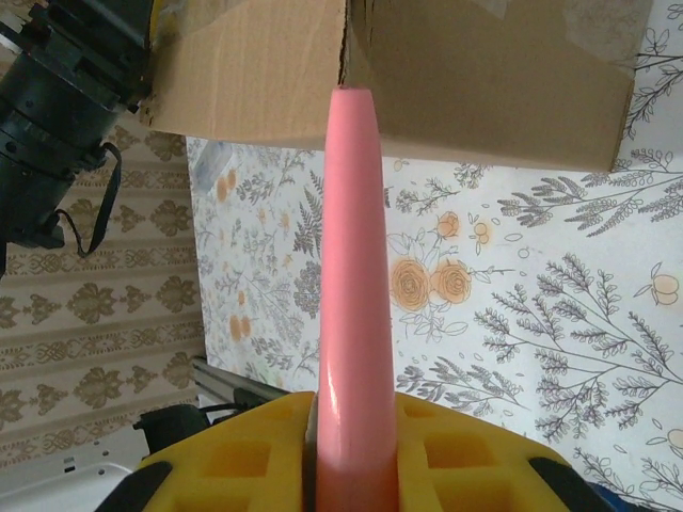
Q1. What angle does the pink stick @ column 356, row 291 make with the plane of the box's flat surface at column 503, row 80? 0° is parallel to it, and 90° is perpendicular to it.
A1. 29 degrees

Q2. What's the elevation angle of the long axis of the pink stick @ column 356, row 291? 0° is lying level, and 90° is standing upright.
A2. 15 degrees

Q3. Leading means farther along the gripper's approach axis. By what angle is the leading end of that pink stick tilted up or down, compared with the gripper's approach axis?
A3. Up by 46 degrees

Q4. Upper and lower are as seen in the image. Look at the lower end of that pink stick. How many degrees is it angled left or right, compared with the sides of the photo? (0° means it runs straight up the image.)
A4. Right by 1 degree

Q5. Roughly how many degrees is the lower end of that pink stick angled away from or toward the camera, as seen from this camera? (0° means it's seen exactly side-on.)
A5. Toward the camera by 18 degrees

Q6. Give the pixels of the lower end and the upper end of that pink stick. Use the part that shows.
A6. column 360, row 511 and column 352, row 88

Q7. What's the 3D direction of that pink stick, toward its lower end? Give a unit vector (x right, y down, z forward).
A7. (0.01, 0.94, -0.33)

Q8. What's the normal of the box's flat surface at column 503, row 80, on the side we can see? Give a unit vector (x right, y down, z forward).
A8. (0.57, 0.23, -0.79)

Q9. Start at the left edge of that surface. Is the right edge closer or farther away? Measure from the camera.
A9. Farther away

